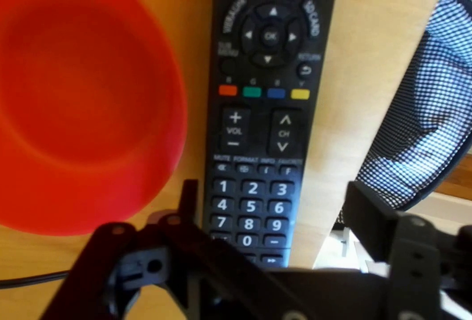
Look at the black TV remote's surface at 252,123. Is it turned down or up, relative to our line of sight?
down
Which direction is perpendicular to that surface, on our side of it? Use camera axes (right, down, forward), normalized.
x=0.03, y=0.37, z=-0.93
